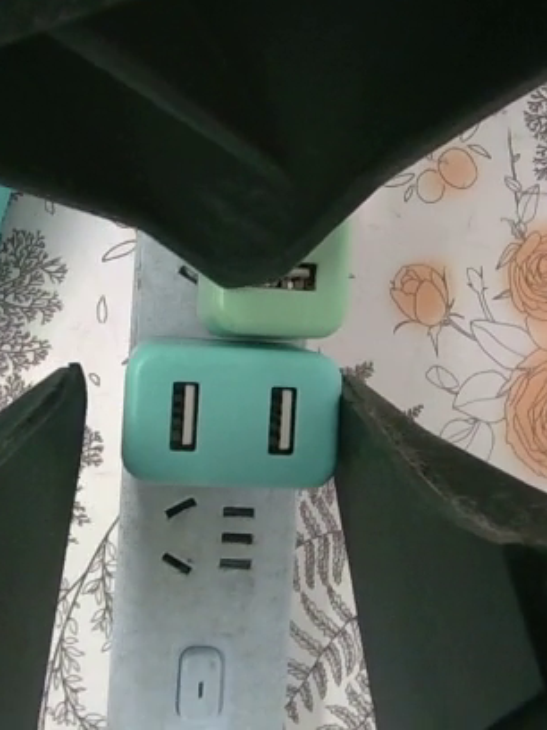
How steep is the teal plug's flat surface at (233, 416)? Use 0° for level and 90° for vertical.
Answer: 1°
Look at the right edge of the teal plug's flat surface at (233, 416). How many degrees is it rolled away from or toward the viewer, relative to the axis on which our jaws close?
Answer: Away from the viewer by 4°
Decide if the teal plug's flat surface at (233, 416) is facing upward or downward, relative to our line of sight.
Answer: Downward
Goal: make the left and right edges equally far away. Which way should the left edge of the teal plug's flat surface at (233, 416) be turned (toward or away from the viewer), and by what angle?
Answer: Turn it away from the viewer by 5°
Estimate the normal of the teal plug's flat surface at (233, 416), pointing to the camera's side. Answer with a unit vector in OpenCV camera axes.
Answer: (0.15, 0.08, -0.99)
